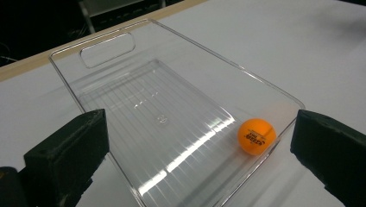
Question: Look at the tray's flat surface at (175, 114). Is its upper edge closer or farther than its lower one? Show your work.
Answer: Normal (right, down, forward): x=-0.02, y=-0.67, z=-0.74
Result: farther

